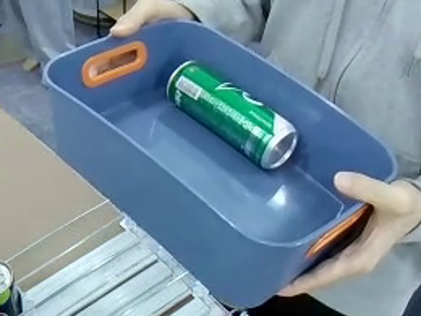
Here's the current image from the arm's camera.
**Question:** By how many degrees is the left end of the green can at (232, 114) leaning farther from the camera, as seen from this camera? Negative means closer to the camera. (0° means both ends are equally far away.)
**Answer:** 27

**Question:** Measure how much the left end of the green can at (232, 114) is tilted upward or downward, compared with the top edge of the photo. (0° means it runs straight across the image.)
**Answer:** Up by 35 deg

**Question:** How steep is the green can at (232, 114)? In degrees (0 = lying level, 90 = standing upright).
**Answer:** 1 deg

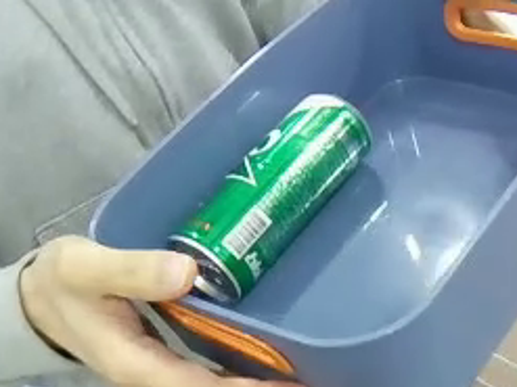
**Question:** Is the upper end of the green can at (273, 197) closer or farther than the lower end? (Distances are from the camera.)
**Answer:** Farther

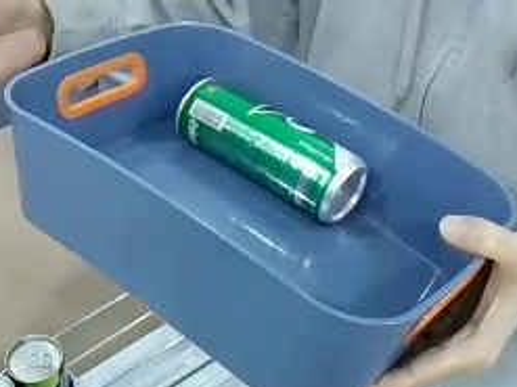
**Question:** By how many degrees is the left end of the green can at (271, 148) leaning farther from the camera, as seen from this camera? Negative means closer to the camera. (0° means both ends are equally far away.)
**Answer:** 27

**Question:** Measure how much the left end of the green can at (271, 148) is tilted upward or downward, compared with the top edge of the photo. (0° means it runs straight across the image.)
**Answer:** Up by 28 deg

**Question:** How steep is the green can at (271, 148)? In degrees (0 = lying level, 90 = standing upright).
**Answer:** 1 deg

